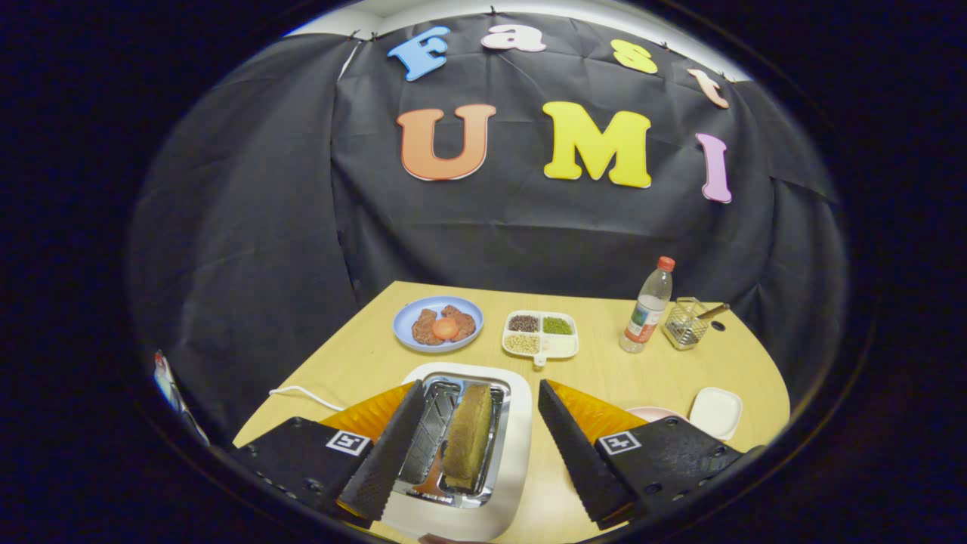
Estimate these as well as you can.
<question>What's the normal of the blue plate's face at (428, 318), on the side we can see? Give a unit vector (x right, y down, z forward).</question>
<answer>[0.00, -0.89, -0.46]</answer>
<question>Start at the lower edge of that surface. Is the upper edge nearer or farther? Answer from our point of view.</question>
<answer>Farther</answer>
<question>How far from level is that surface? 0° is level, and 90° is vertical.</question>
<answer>4 degrees</answer>
